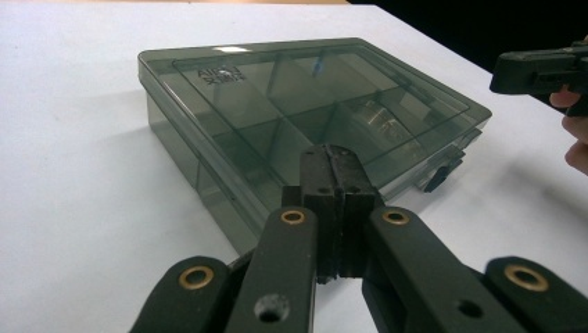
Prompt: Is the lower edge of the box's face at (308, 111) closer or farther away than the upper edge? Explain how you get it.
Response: Normal (right, down, forward): [0.29, -0.70, -0.66]
Result: closer

